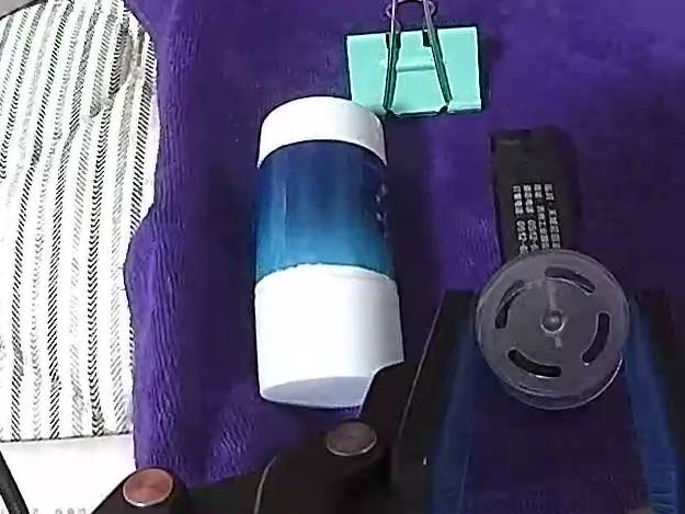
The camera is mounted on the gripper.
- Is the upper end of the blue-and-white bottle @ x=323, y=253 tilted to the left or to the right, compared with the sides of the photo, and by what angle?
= to the left by 1 deg
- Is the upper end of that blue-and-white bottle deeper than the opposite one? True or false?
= true
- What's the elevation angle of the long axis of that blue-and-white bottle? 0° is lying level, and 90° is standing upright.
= 0 deg
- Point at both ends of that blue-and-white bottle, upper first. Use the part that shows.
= x=323, y=96 and x=331, y=409
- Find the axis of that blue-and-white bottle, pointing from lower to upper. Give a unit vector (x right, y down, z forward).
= x=-0.03, y=-0.92, z=0.39
